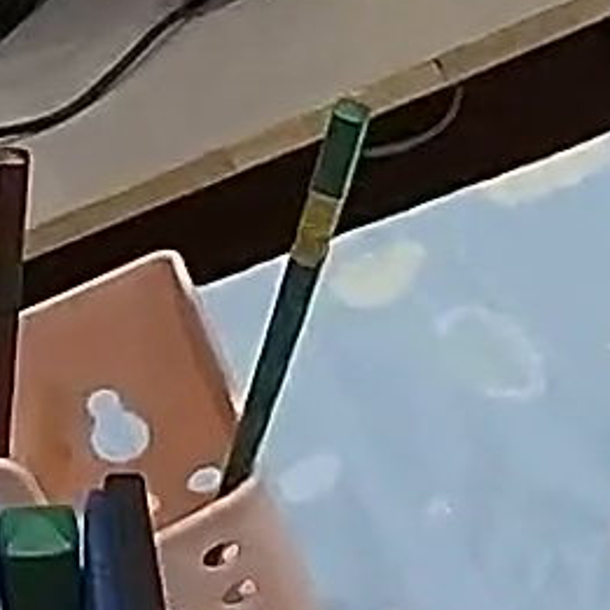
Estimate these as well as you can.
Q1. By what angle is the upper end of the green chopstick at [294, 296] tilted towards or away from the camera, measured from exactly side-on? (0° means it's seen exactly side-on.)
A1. 41° towards

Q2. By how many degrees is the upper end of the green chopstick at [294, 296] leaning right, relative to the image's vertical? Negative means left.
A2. 18

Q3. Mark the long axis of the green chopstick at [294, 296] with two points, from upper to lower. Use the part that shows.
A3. [356, 100] and [229, 491]

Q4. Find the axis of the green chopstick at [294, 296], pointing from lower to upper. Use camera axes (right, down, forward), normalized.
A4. [0.24, -0.72, -0.65]

